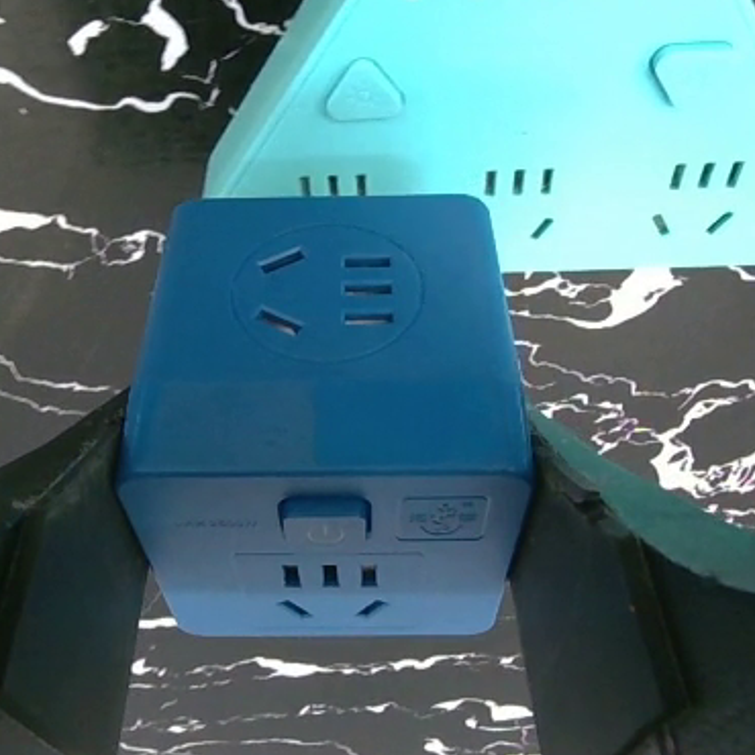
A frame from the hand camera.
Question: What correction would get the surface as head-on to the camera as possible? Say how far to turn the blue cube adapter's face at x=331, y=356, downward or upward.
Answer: Turn it 34° downward

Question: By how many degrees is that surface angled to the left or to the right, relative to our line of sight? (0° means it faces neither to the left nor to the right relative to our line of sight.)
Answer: 3° to the left

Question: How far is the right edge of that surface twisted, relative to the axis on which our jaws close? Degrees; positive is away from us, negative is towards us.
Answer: -2

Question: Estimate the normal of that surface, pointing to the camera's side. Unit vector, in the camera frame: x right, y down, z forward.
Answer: [0.01, -0.53, -0.85]

